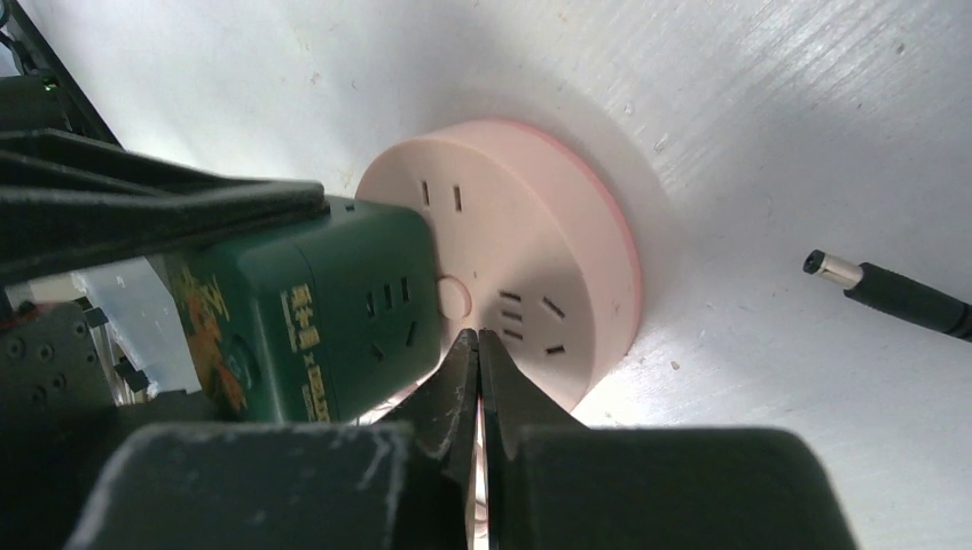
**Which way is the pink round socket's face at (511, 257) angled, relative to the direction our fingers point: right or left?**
left

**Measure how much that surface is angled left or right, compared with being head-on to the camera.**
38° left

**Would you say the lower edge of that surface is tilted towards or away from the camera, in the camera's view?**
away from the camera

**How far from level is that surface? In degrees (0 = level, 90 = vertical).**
2°

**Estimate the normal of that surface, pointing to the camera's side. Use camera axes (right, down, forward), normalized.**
[-0.61, 0.37, -0.70]

